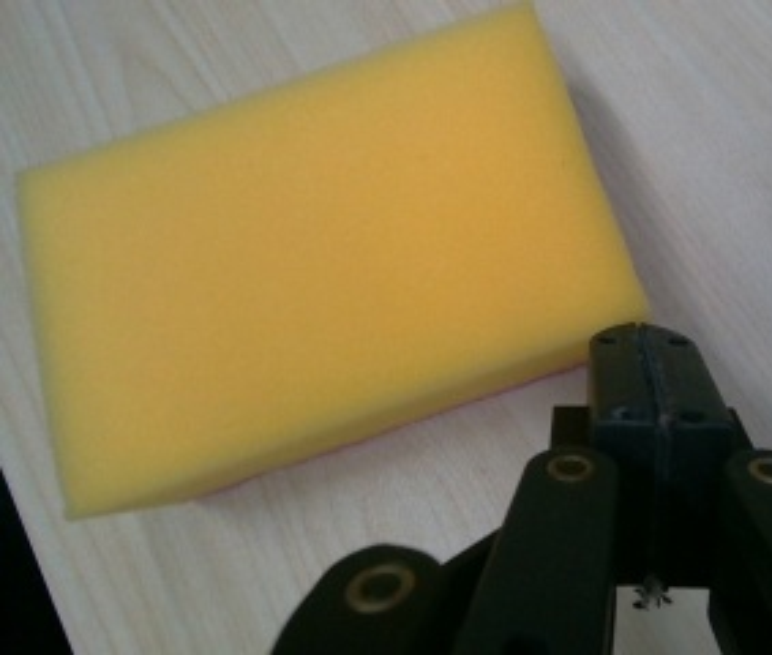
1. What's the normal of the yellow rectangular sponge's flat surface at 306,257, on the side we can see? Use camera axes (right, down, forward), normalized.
[-0.37, -0.19, -0.91]
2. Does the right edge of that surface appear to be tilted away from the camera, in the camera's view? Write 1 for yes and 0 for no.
0
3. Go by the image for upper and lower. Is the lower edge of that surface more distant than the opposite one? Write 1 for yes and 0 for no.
0
